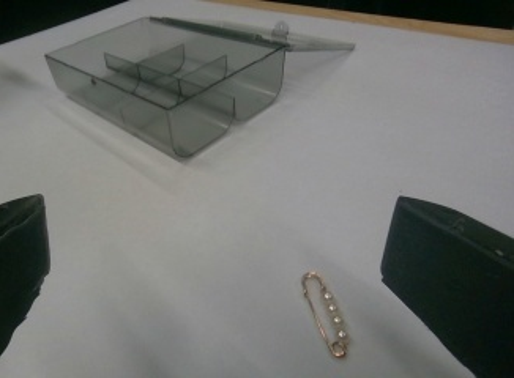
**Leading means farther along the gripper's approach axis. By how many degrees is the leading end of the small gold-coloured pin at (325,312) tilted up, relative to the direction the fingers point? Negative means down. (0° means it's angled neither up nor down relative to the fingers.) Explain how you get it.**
Ends: upper (308,272); lower (344,356)
Axis, lower to upper (right, down, forward): [-0.25, -0.66, 0.71]
Fingers: [-0.21, -0.31, 0.93]
Result: 23

